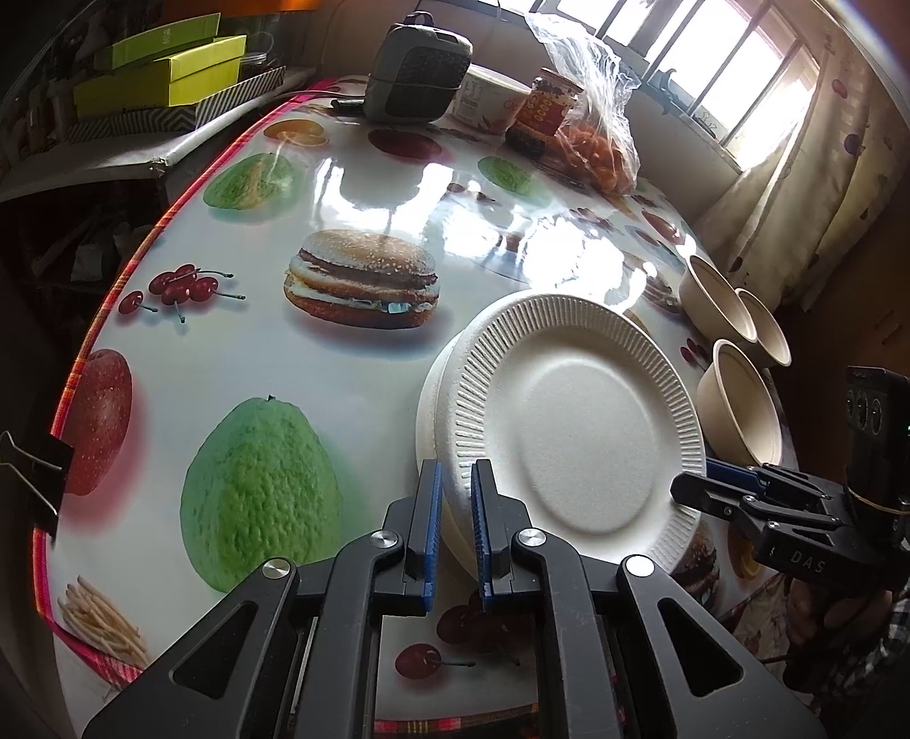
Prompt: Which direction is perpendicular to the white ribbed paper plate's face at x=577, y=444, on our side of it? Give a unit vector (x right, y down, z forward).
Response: x=0.37, y=-0.40, z=-0.84

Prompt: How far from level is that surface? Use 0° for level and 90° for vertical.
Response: 6 degrees

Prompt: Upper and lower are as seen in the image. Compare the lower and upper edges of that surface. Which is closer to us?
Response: lower

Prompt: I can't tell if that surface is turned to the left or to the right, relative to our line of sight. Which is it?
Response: right

